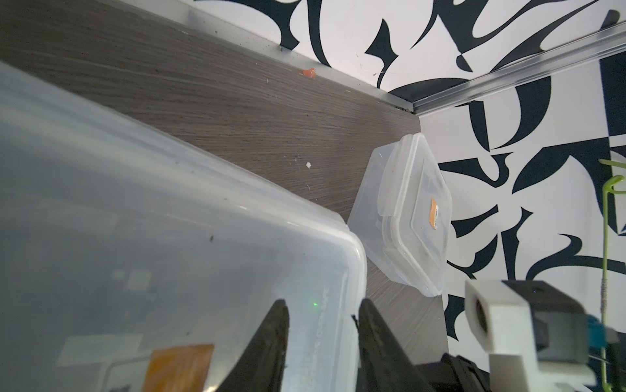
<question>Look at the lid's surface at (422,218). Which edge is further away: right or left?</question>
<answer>right</answer>
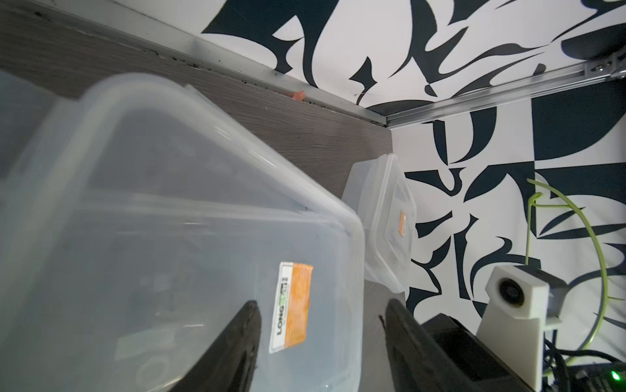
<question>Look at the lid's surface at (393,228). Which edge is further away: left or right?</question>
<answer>right</answer>
